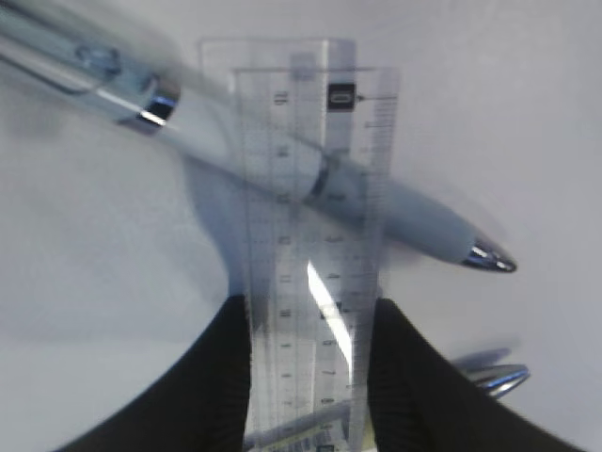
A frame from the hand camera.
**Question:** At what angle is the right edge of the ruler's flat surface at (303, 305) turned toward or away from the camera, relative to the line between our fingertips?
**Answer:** 0°

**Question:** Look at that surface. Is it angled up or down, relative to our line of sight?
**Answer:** down

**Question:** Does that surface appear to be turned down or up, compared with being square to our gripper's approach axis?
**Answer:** down

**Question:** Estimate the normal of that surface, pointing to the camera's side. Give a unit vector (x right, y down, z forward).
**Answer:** (-0.02, 0.57, -0.82)

